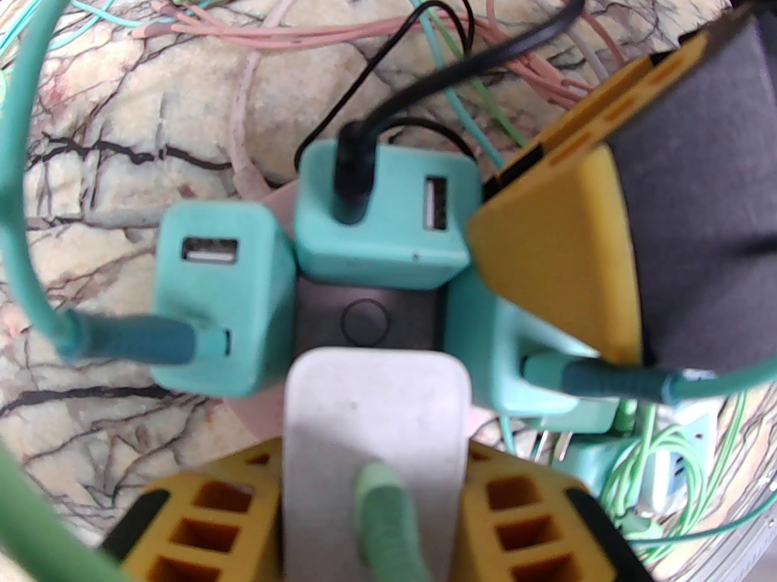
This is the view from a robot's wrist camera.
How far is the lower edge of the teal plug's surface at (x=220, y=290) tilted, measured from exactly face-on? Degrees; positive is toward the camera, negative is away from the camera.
6
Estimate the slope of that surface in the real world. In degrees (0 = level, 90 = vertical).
1 deg.
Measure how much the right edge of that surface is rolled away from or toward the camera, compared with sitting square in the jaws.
Away by 3 deg.
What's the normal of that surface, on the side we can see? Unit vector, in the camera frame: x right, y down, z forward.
(0.16, -0.10, -0.98)
